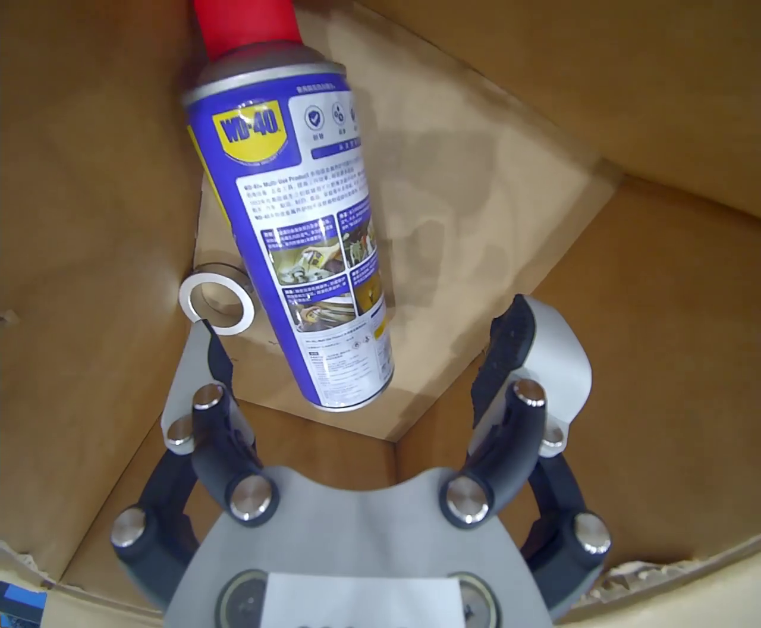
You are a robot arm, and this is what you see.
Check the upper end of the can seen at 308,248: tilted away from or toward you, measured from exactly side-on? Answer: Toward
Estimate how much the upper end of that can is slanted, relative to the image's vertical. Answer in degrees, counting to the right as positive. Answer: -16
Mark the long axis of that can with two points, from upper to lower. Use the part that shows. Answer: 252,44 and 353,409
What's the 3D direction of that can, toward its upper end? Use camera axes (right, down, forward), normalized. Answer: x=-0.13, y=-0.82, z=-0.56
